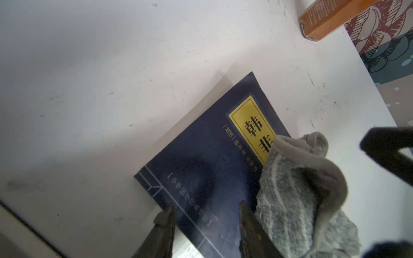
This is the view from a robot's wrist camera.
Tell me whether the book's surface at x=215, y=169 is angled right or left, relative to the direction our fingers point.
right

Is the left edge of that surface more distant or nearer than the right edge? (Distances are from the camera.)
nearer

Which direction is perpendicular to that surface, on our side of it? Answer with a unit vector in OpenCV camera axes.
x=0.33, y=-0.09, z=-0.94

